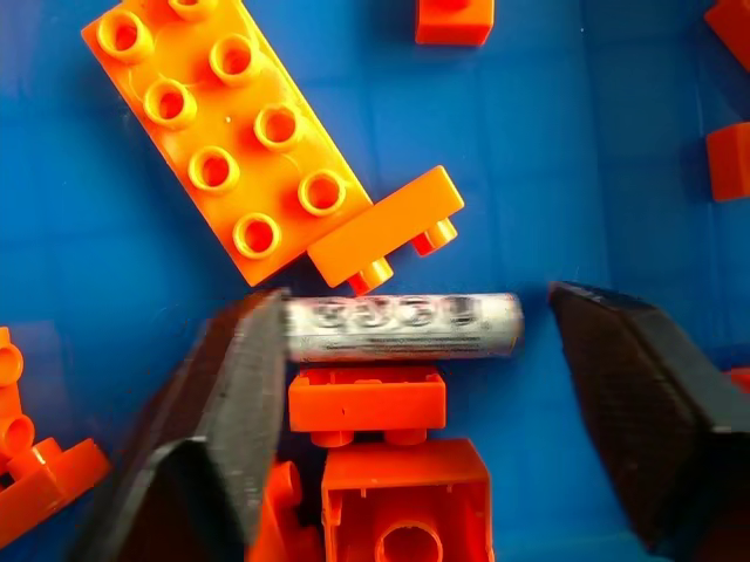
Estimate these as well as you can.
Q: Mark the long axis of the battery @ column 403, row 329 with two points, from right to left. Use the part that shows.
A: column 523, row 326 and column 286, row 330
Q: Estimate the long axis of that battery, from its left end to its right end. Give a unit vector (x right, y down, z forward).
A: [1.00, -0.02, 0.00]
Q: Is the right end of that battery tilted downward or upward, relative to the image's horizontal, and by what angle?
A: upward by 1°
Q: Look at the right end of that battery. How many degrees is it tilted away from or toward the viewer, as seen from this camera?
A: away from the viewer by 4°
